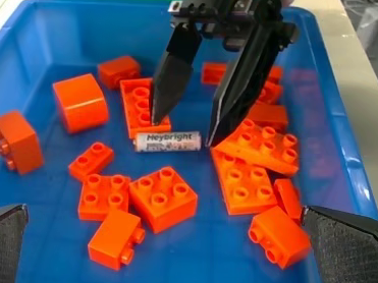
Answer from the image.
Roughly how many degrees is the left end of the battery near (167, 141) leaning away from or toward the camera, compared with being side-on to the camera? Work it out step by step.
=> Ends: left (133, 143); right (201, 140)
Axis, right to left (right, down, forward): [-0.99, 0.04, -0.12]
Result: Toward by 4 degrees.
